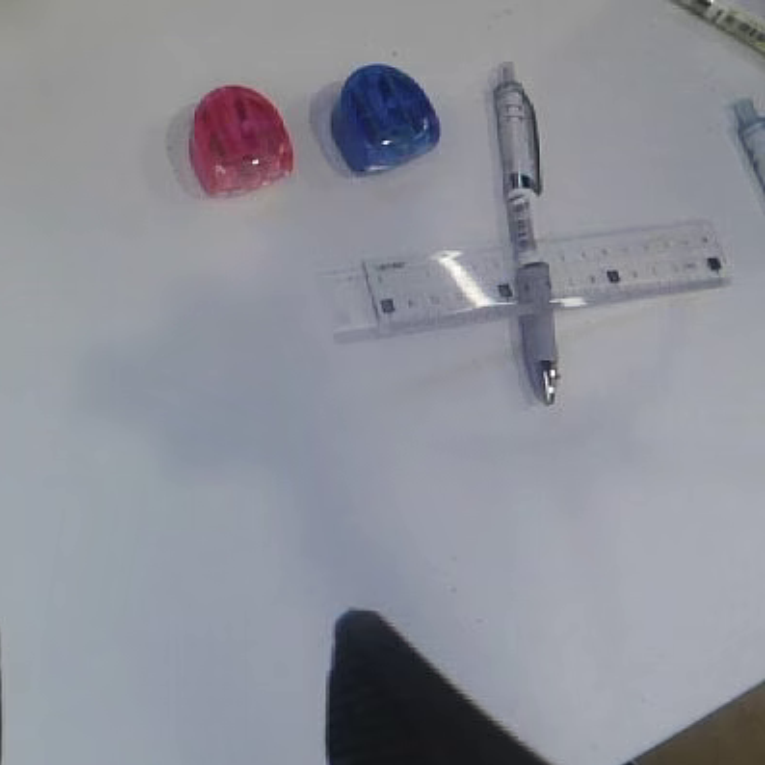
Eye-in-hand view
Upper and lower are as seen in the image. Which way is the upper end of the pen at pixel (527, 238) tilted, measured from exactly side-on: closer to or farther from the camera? Farther from the camera
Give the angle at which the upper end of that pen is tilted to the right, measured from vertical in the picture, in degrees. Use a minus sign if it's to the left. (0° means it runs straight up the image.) -6
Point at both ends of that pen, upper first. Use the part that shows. (508, 63) and (545, 404)
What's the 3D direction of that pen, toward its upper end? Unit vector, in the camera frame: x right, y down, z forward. [-0.06, -0.94, 0.34]
